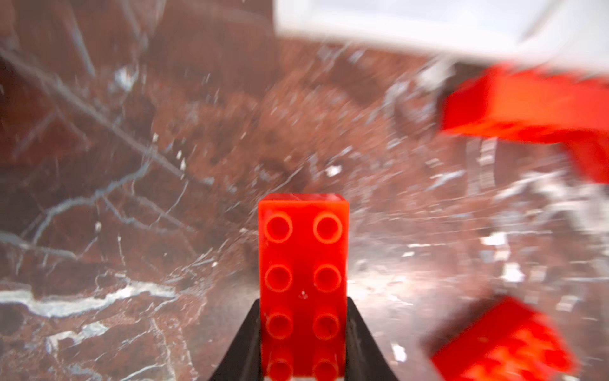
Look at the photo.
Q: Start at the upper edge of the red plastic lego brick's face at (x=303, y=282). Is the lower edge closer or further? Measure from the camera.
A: further
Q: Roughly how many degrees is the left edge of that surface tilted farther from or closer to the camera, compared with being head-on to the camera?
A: farther from the camera by 1 degree
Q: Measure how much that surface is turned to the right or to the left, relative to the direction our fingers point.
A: to the left by 2 degrees
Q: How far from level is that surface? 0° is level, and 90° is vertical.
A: 3 degrees
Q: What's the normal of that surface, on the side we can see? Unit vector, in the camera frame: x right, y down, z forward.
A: (-0.01, 0.09, -1.00)
